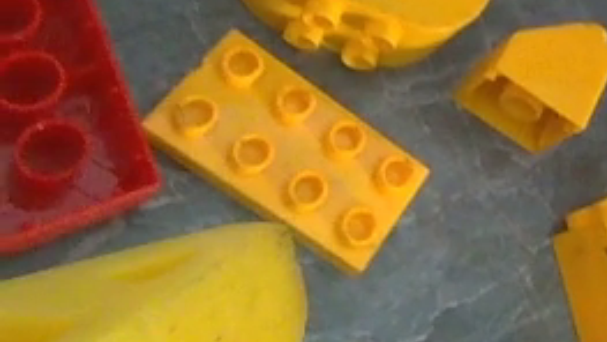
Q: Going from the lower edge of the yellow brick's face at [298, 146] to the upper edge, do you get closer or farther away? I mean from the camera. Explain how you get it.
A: Normal (right, down, forward): [0.25, -0.20, -0.95]
Result: Farther away
